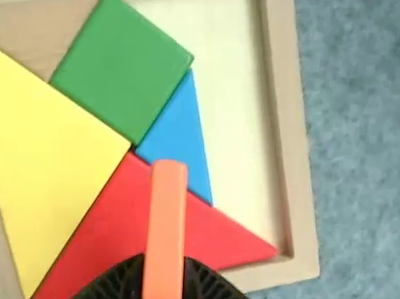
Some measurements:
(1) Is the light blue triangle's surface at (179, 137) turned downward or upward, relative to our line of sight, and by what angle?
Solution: downward by 2°
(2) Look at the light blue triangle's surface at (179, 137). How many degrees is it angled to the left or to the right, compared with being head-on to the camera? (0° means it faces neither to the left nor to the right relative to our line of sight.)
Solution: to the right by 5°
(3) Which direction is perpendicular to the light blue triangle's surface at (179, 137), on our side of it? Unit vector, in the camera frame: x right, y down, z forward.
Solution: x=0.14, y=0.07, z=-0.99
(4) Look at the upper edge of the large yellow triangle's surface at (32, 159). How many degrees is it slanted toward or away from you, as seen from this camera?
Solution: toward me by 6°
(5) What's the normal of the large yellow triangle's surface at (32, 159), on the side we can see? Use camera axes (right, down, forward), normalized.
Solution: x=0.11, y=0.07, z=-0.99
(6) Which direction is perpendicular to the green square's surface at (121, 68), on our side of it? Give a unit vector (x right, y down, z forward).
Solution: x=0.12, y=0.06, z=-0.99
